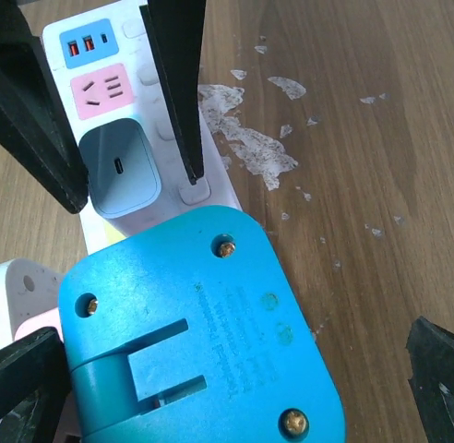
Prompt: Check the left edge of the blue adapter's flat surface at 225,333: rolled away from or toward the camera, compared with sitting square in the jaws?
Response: Away.

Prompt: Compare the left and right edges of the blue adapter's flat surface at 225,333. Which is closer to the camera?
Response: Right.

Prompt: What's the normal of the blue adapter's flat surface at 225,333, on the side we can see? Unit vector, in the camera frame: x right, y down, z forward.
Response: (-0.23, -0.36, -0.91)

